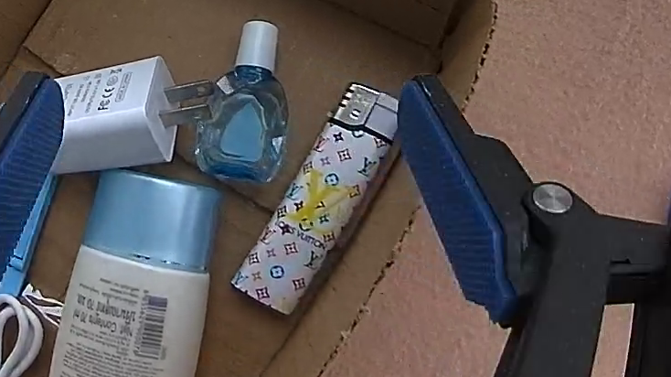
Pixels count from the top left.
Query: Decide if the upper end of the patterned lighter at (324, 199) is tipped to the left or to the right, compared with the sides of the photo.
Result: To the right
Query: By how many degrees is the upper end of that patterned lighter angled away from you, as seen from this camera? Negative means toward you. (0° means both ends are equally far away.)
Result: 1
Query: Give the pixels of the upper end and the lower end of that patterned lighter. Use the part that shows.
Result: (382, 91) and (260, 302)
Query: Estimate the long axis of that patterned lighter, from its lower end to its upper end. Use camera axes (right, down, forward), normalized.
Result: x=0.47, y=-0.88, z=0.04
